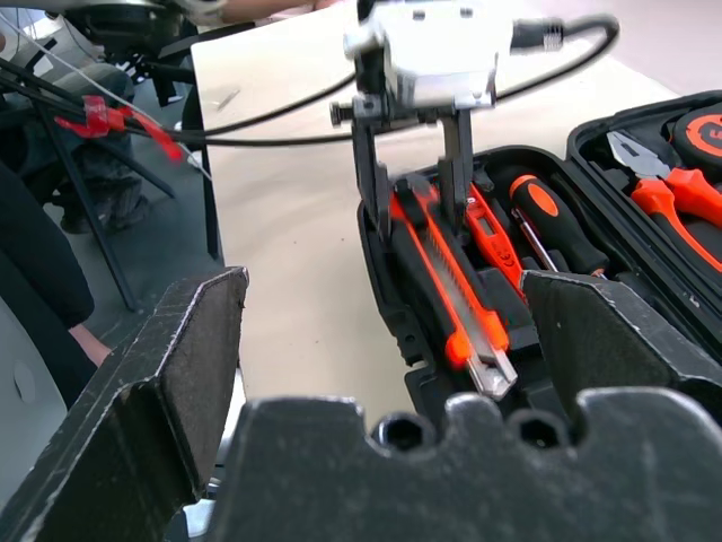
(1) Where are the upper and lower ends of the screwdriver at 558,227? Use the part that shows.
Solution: 516,179 and 601,278
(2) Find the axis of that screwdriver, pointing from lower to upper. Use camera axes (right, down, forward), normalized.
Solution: (-0.31, -0.73, 0.60)
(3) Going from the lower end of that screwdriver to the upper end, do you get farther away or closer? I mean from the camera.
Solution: farther away
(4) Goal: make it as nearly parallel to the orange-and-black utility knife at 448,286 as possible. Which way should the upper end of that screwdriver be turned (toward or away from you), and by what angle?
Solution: 0°
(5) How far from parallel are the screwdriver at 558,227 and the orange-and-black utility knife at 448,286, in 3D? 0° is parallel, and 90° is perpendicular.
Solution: 3°
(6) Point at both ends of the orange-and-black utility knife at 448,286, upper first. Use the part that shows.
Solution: 396,181 and 504,397
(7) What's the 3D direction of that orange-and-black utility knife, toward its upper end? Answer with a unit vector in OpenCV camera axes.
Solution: (-0.27, -0.76, 0.58)
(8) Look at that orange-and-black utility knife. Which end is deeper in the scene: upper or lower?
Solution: the upper end
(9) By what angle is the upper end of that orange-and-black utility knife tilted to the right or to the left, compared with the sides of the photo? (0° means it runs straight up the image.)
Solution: 26° to the left
